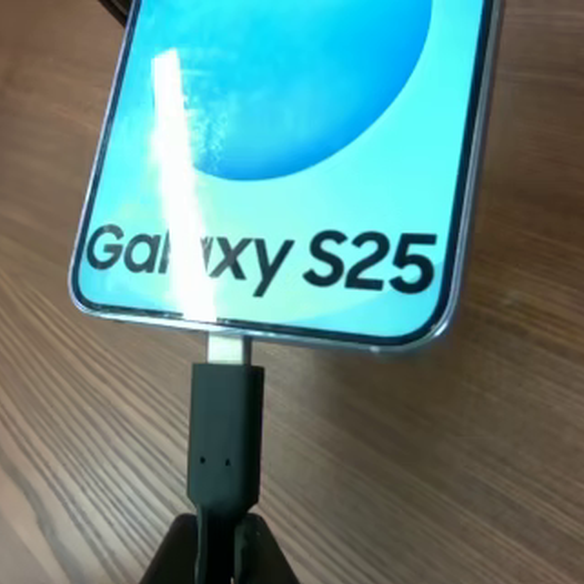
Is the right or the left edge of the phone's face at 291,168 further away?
left

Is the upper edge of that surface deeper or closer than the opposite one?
deeper

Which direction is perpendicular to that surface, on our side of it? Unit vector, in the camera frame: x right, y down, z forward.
x=-0.36, y=-0.25, z=-0.90

